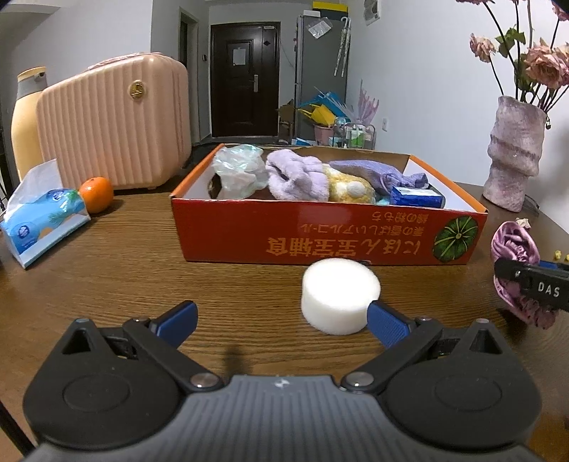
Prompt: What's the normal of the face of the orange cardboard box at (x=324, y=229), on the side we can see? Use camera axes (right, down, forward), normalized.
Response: [0.00, 0.56, -0.83]

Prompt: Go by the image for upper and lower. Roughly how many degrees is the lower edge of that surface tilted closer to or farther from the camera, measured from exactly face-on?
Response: farther by 34°

